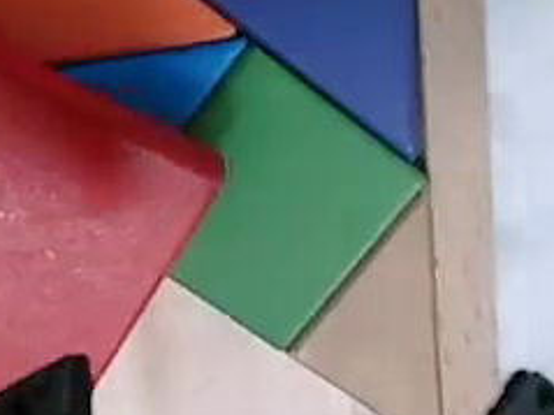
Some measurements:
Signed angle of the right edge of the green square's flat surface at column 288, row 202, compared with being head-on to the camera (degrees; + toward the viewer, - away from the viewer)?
-16

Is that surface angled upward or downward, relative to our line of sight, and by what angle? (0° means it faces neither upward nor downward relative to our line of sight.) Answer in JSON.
{"direction": "down", "degrees": 19}

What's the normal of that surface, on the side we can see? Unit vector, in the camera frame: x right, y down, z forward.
x=0.25, y=0.32, z=-0.91

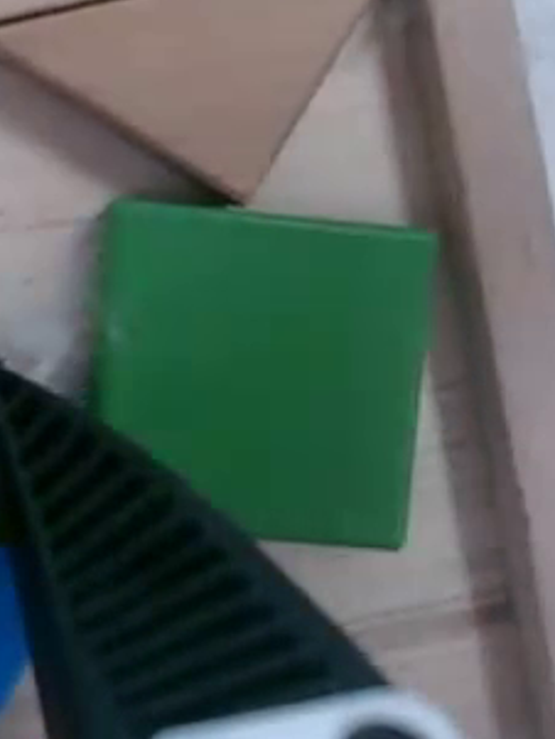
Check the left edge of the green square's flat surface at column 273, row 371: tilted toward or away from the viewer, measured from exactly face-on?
toward

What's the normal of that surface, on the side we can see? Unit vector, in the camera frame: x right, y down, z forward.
x=0.26, y=0.22, z=-0.94

